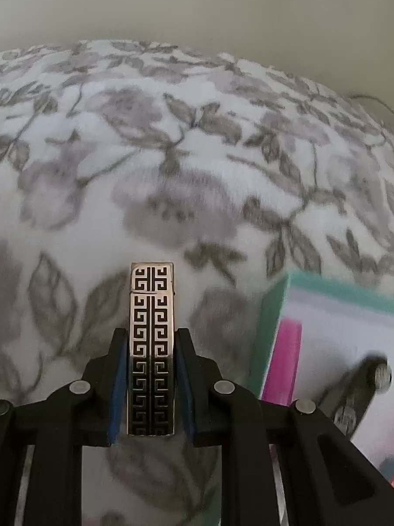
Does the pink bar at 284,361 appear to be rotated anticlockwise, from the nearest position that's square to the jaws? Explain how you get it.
Ends: upper 291,318; lower 275,404
Axis, lower to upper (right, down, forward): (0.21, -0.88, 0.42)
Fingers: (-0.18, -0.24, 0.95)
Result: No.

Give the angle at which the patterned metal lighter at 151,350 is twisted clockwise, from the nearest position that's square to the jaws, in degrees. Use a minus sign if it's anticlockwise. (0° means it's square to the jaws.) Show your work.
Ends: upper 154,262; lower 147,436
Axis, lower to upper (right, down, forward): (-0.04, -0.89, 0.45)
Fingers: (-0.18, -0.24, 0.95)
Result: 3

